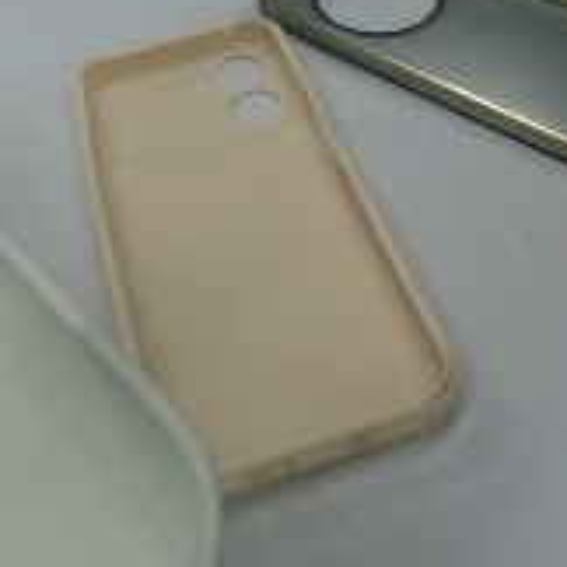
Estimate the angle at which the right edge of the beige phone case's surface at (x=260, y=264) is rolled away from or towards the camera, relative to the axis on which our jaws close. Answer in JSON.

{"direction": "towards", "degrees": 6}

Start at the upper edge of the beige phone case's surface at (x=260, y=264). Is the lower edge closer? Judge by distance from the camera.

Yes.

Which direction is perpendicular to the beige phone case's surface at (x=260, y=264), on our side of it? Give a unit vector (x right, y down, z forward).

(-0.05, -0.55, -0.83)

